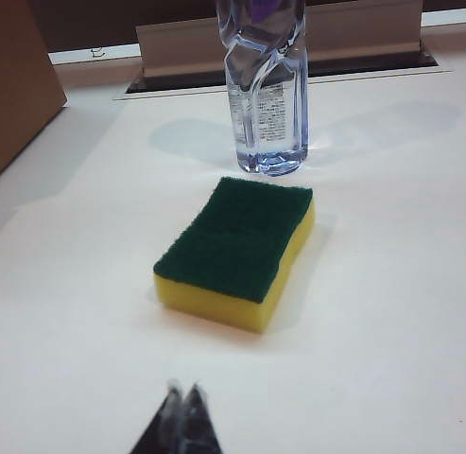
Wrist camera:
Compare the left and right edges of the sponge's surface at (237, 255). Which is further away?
Left

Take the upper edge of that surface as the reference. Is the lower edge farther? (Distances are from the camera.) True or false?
False

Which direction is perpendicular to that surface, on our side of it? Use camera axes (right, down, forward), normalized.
[-0.11, -0.76, -0.65]

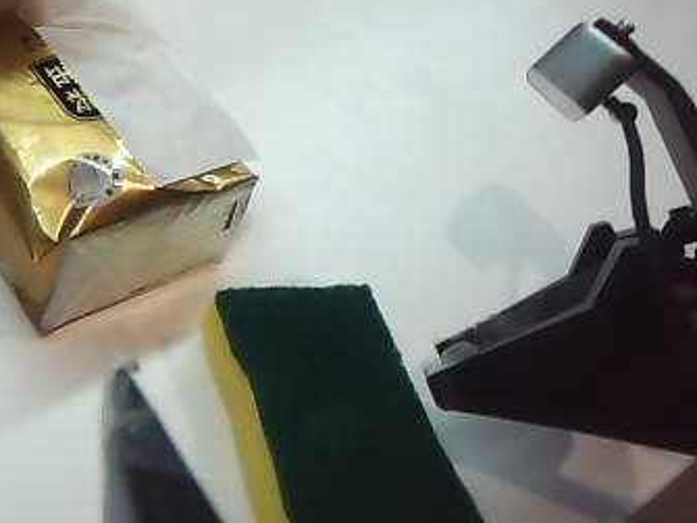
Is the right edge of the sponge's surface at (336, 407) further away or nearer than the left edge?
Further away

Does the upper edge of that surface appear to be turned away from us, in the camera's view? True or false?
True

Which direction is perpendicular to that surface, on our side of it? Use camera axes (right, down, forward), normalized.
[0.39, -0.61, -0.69]

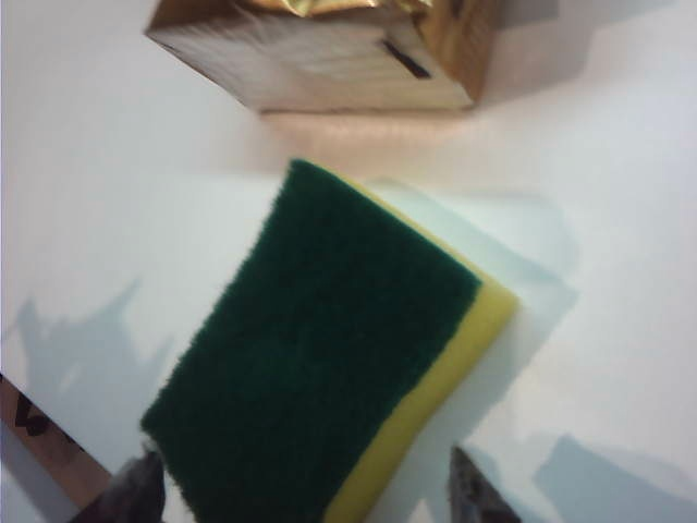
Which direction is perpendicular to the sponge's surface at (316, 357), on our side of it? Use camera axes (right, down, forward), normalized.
[-0.58, -0.17, -0.80]

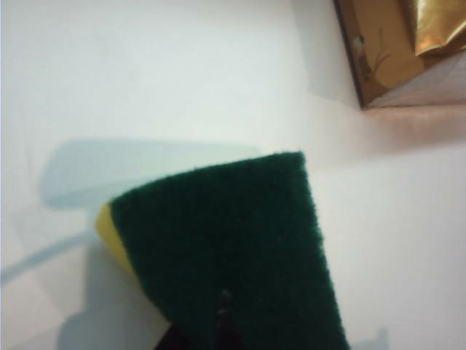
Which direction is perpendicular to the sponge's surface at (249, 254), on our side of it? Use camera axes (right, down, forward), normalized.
[0.25, -0.11, -0.96]

